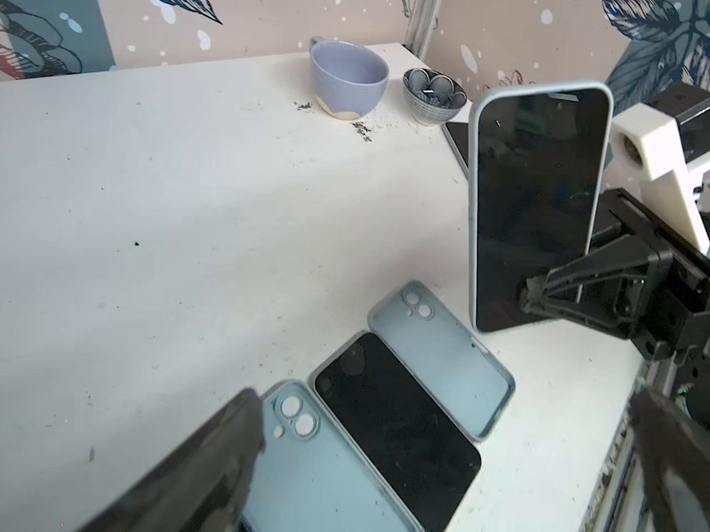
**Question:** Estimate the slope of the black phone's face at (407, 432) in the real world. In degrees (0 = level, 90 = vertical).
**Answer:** 3°.

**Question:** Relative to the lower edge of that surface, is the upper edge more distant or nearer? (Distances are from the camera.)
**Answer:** More distant.

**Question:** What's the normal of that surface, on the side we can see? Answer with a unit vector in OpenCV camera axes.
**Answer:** x=0.18, y=-0.54, z=-0.82

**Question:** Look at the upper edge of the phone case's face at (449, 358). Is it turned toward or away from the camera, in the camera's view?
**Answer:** Away.

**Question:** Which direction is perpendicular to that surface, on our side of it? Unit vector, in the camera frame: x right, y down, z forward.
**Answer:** x=0.16, y=-0.57, z=-0.81

